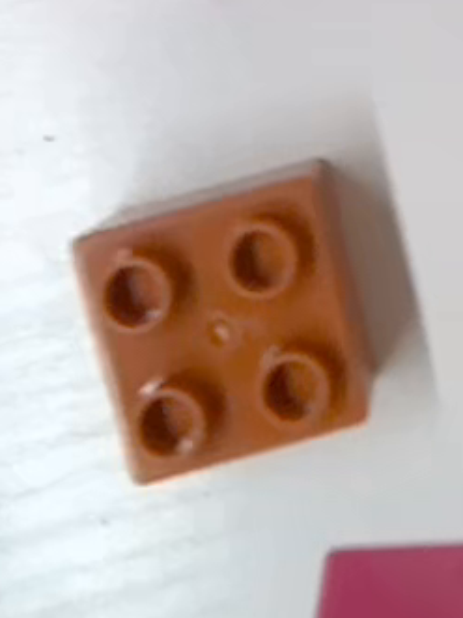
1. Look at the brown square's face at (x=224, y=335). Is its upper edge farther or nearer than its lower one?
Nearer.
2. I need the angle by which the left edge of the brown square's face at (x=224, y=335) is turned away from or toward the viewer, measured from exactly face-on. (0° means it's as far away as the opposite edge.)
Away by 7 deg.
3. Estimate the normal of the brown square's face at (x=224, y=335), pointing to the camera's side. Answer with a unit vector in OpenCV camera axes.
x=-0.11, y=0.23, z=-0.97
